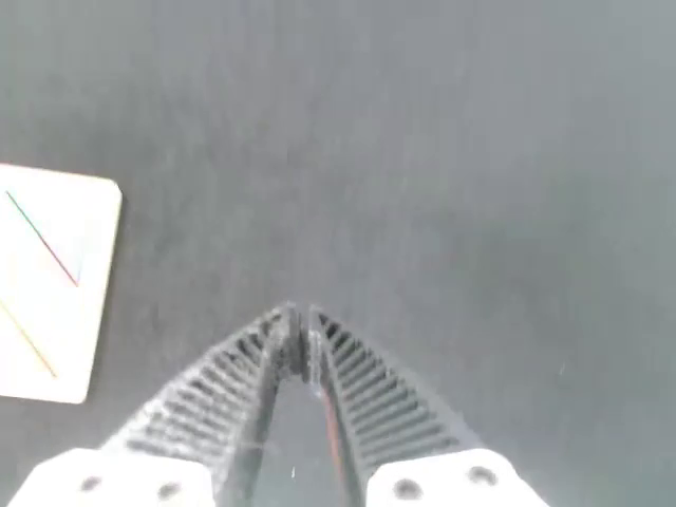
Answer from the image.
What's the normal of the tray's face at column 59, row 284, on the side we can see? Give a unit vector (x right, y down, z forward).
[0.13, -0.08, -0.99]
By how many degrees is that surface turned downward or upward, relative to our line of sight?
Up by 2°
